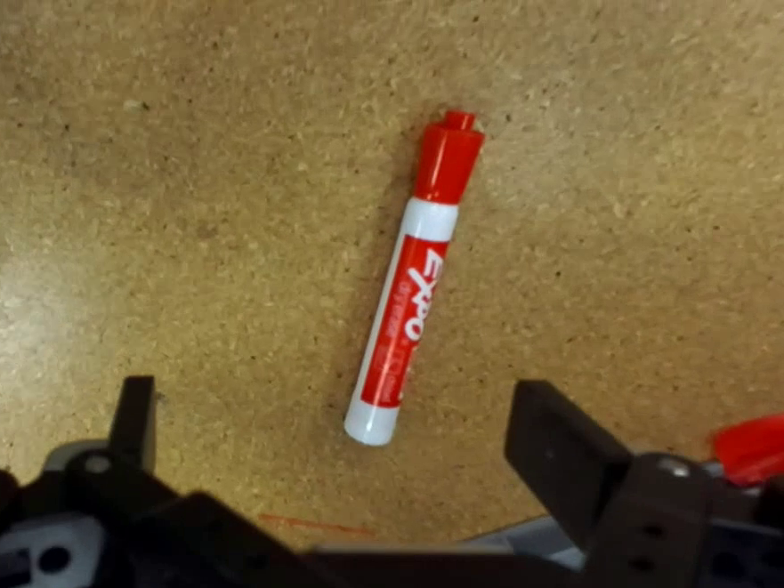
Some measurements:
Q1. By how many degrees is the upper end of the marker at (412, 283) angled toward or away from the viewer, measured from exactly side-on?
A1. Toward by 16 deg.

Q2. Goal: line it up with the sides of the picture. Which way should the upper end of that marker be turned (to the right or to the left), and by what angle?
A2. Turn it left by 17 deg.

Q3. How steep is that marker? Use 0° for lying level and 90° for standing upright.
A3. 2 deg.

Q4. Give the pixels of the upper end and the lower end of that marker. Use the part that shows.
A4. (464, 112) and (363, 443)

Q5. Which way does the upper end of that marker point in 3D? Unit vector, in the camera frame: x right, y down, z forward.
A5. [0.26, -0.92, -0.29]

